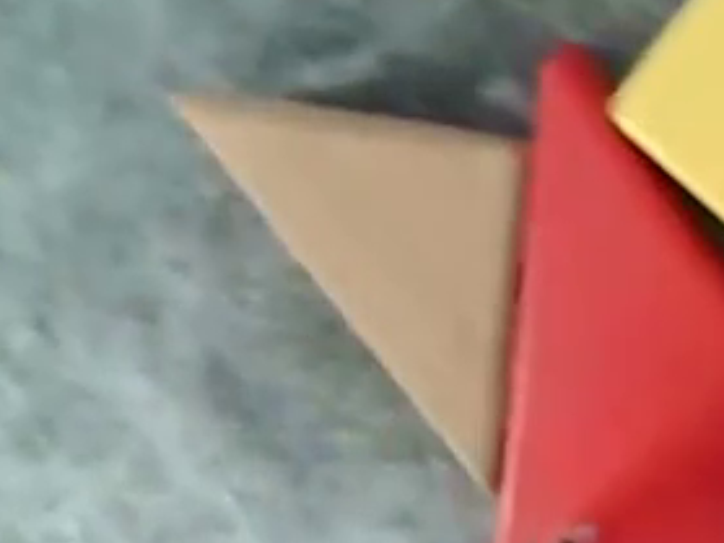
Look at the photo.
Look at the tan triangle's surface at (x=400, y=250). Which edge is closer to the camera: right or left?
right

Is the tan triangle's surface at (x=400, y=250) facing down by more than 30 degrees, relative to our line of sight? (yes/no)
no

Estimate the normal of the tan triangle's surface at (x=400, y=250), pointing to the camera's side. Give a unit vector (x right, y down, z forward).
[-0.37, 0.25, -0.89]

